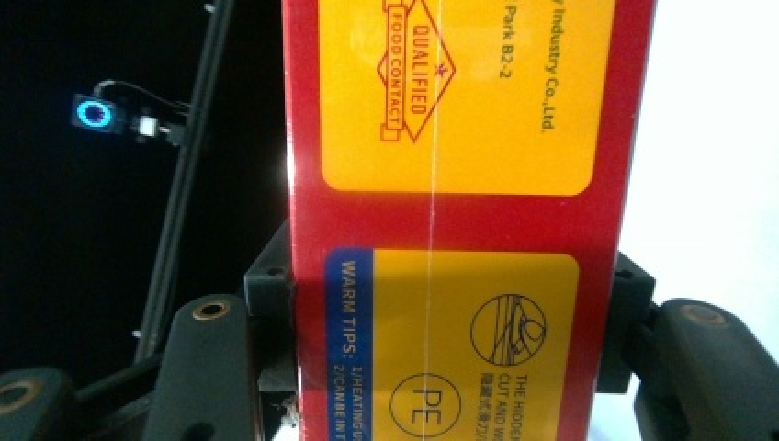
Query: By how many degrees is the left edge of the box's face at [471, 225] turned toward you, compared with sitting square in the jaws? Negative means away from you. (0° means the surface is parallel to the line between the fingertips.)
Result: -2
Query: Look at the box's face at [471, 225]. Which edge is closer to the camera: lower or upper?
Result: The upper edge
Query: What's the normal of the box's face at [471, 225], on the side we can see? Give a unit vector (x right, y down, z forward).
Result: (-0.03, 0.24, -0.97)
